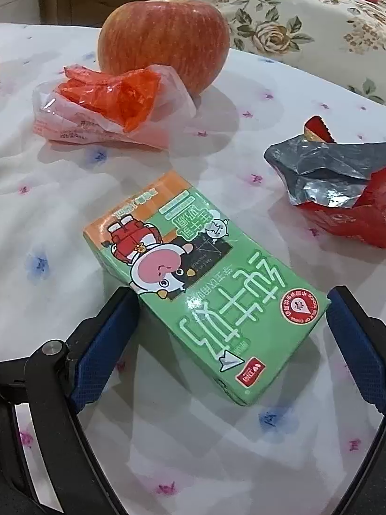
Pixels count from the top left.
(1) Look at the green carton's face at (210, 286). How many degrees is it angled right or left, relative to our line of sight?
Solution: 5° right.
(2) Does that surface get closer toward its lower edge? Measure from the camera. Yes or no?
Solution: Yes.
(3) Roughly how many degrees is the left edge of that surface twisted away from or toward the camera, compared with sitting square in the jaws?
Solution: 8° toward the camera.
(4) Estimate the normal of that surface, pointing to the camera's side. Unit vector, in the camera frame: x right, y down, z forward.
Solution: (0.04, -0.44, -0.90)
